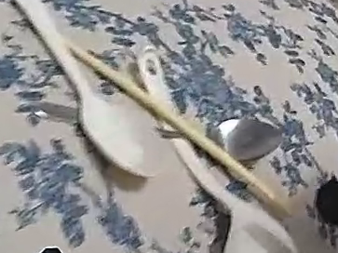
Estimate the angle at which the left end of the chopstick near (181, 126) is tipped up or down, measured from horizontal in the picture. 37° up
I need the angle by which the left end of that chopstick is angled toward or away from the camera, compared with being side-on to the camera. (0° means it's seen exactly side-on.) 3° away
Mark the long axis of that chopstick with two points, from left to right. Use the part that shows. (67, 44) and (290, 213)
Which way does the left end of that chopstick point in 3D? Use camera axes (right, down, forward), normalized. [-0.81, -0.58, 0.07]
